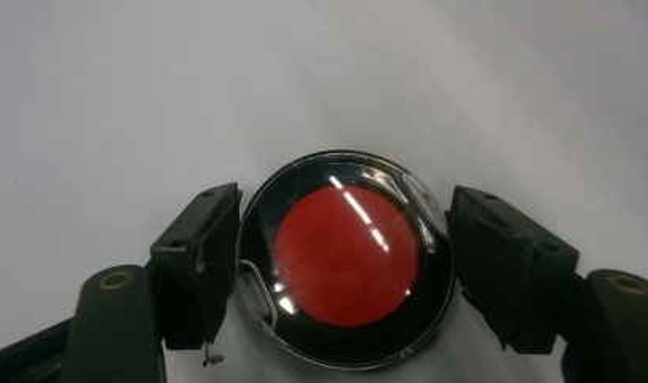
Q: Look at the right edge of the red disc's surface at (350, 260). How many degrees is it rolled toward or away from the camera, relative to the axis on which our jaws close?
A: 0°
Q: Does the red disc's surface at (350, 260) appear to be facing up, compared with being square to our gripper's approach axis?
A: yes
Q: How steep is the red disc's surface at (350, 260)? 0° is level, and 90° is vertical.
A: 1°
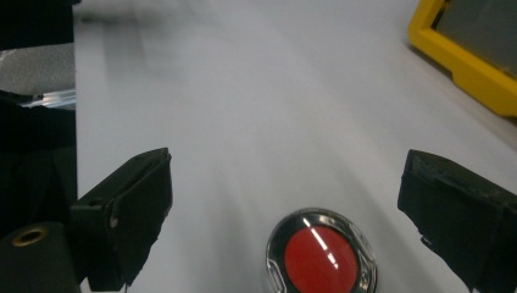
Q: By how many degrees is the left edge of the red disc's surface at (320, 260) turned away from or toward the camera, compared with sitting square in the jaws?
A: 1° away from the camera
